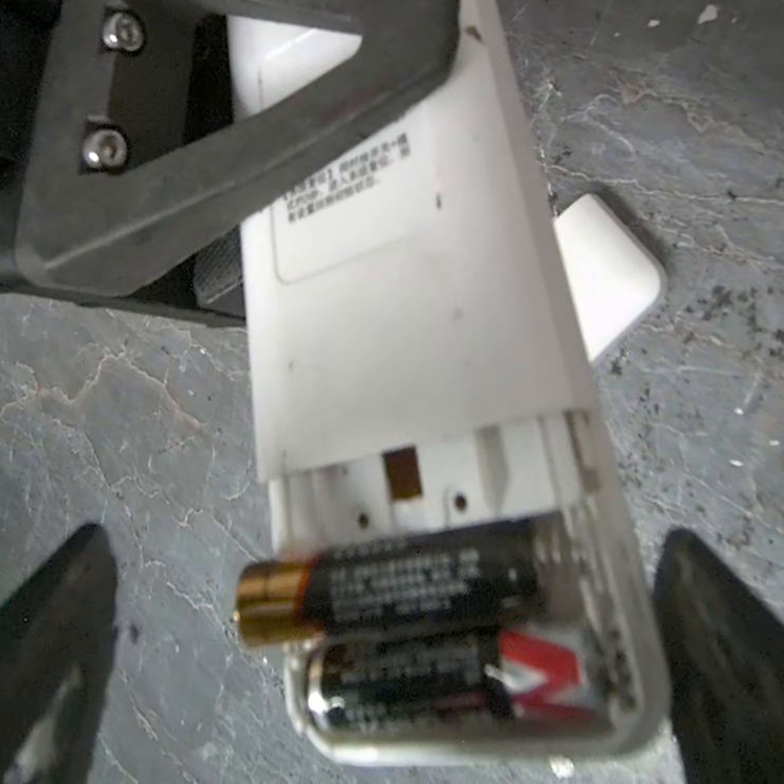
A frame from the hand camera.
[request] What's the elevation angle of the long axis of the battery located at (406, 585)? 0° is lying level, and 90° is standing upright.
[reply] 11°
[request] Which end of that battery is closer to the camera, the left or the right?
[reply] right
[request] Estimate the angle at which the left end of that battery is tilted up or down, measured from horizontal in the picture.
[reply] 10° down
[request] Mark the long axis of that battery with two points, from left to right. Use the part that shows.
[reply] (236, 614) and (571, 556)
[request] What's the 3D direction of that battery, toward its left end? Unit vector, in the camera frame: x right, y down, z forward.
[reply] x=-0.90, y=0.22, z=0.39
